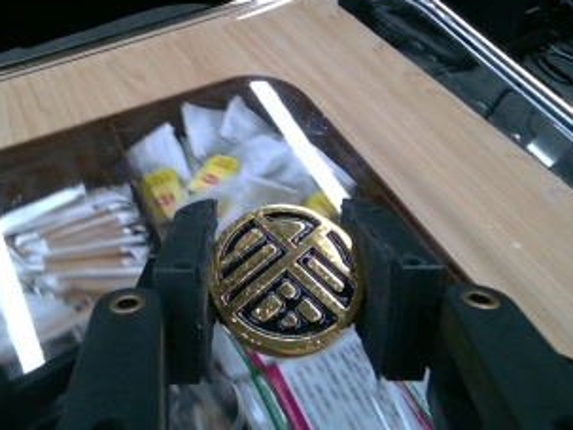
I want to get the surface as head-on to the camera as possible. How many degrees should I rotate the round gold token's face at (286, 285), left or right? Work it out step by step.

Normal (right, down, forward): [0.03, -0.53, -0.85]
Result: Turn it left by 2°

